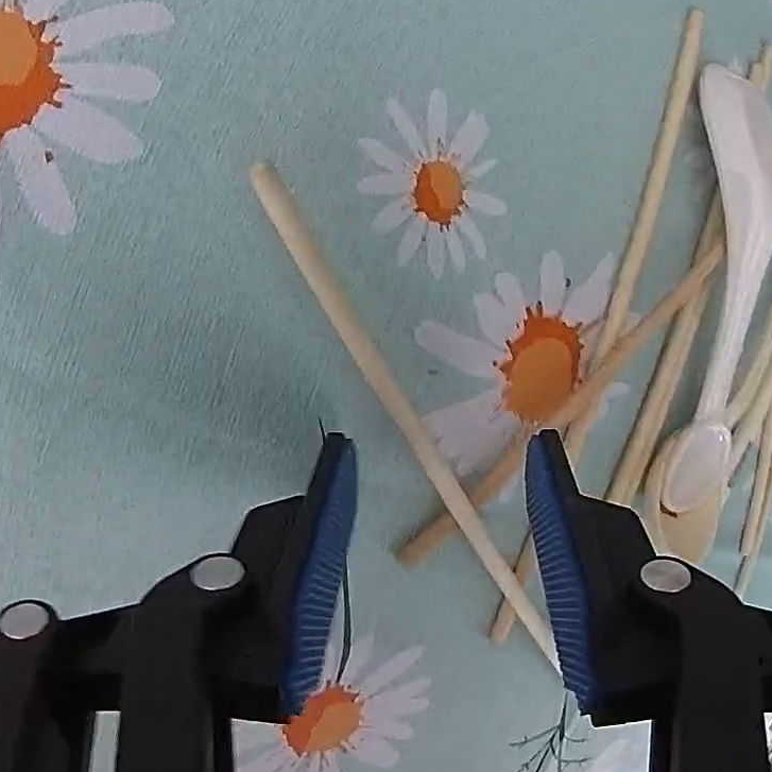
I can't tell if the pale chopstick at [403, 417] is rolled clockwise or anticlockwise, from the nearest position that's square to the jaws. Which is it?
Anticlockwise.
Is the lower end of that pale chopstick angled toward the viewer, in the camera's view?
Nope.
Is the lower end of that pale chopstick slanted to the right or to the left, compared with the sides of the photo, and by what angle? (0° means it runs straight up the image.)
31 degrees right.
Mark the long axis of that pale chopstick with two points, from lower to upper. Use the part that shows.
[561, 662] and [257, 163]
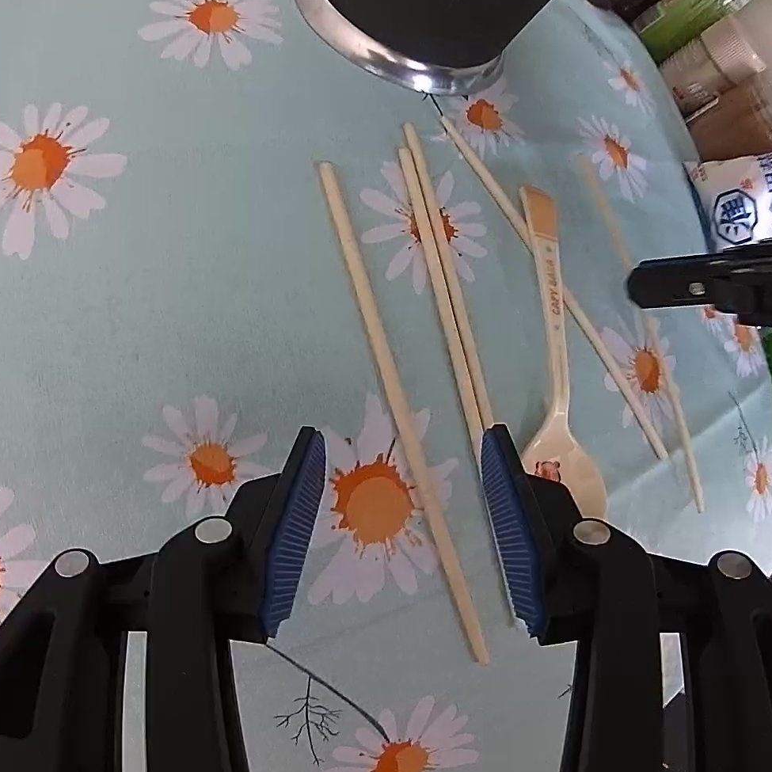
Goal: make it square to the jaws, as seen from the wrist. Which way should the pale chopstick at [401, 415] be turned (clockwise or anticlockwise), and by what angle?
Turn it 19 degrees clockwise.
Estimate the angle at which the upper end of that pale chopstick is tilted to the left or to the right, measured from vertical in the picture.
18 degrees left.
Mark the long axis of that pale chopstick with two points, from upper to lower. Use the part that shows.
[324, 161] and [485, 664]
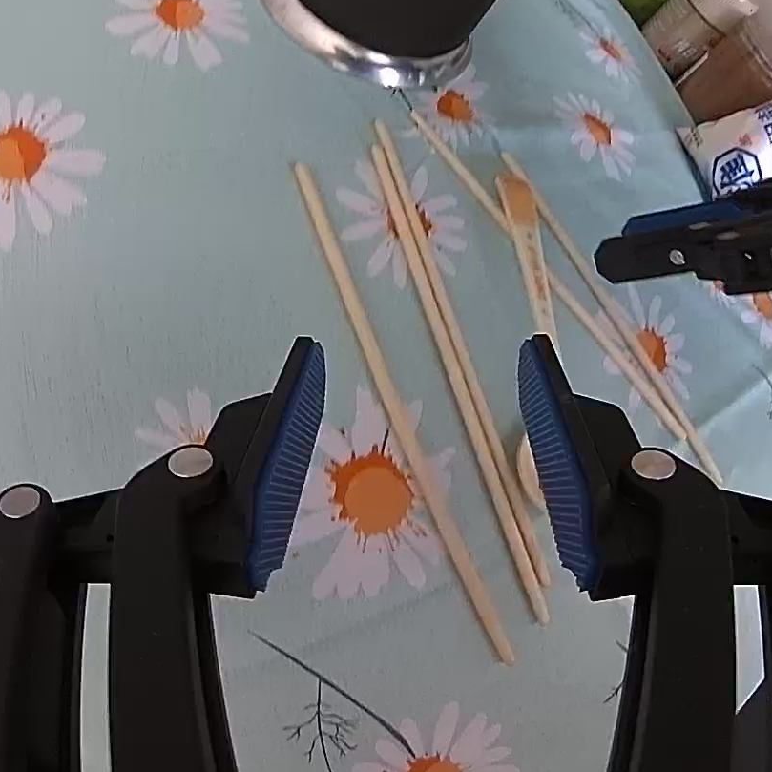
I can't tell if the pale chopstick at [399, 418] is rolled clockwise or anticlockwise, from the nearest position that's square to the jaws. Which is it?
Anticlockwise.
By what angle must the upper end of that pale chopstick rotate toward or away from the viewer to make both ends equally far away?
Turn it 2 degrees toward the viewer.
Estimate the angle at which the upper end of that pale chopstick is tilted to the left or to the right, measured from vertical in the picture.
23 degrees left.
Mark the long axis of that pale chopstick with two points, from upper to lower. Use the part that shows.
[299, 162] and [512, 663]
